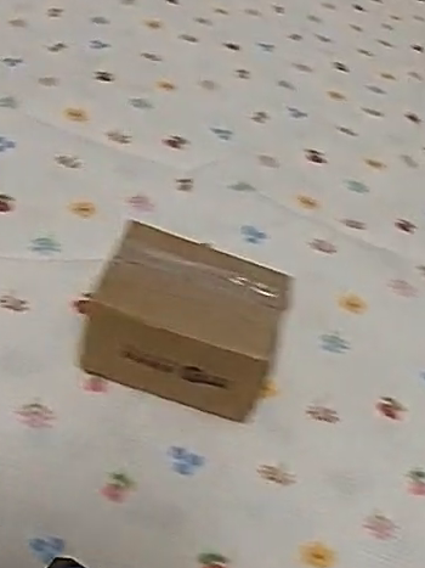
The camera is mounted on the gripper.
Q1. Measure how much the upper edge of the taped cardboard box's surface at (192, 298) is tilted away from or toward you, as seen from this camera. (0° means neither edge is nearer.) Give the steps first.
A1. Normal (right, down, forward): [0.25, -0.69, -0.68]
Result: 44 degrees away from me.

